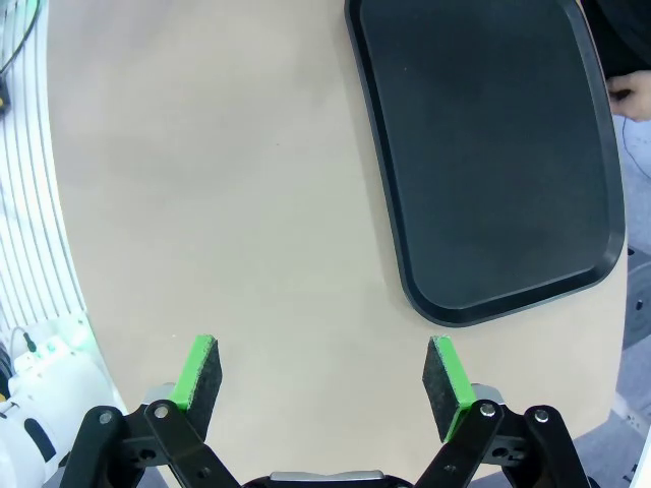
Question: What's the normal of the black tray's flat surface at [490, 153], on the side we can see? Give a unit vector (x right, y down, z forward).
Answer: [0.02, 0.16, -0.99]

